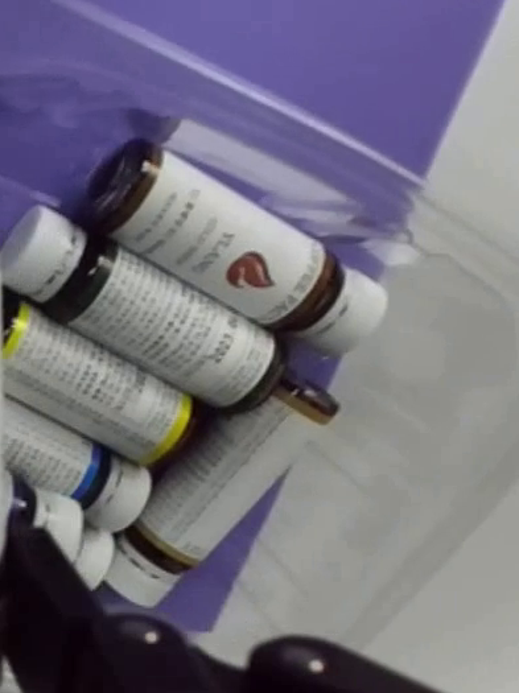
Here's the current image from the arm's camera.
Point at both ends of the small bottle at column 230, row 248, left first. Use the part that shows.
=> column 99, row 167 and column 370, row 335
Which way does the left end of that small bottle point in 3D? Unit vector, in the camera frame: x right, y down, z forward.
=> x=-0.71, y=-0.49, z=-0.50
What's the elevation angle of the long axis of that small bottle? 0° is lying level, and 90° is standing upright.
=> 1 degree.
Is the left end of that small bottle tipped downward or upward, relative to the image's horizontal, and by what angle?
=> 32 degrees up.
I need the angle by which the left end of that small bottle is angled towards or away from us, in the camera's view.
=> 27 degrees towards.
